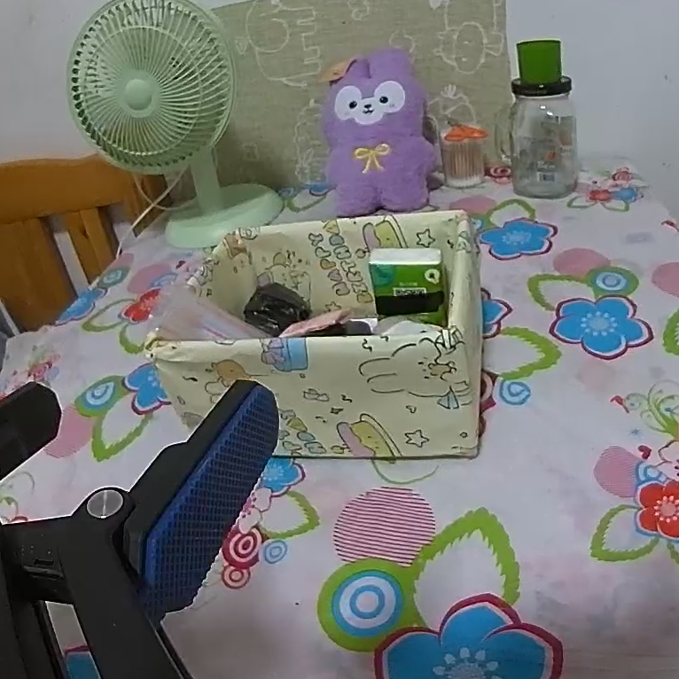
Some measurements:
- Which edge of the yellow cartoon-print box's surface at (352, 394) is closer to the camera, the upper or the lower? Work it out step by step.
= Normal (right, down, forward): [-0.19, 0.62, -0.76]
Result: the upper edge
